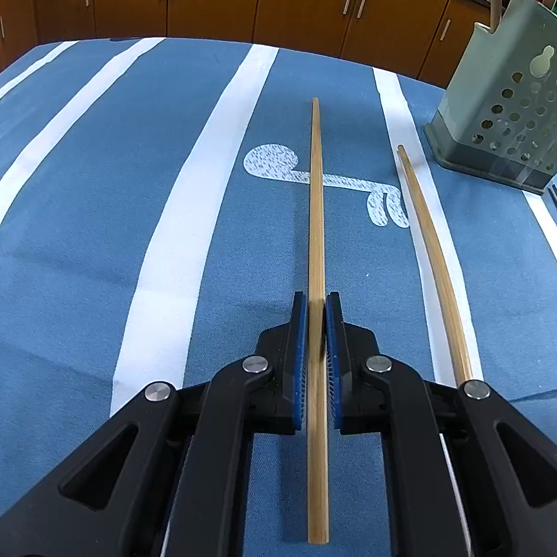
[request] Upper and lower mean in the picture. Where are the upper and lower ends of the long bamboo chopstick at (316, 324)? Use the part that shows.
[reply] (316, 98) and (316, 544)
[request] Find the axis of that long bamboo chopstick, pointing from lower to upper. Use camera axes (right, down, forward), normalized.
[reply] (0.07, -0.87, 0.49)
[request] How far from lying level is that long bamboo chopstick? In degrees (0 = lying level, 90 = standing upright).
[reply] 1 degree.
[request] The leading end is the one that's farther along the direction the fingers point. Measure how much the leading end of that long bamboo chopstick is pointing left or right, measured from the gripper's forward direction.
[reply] 0 degrees.
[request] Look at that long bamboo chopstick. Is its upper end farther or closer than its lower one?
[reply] Farther.
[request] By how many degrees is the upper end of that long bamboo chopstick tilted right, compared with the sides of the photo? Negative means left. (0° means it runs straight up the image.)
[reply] 0
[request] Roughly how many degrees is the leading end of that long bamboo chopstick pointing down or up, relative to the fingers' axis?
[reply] Up by 35 degrees.
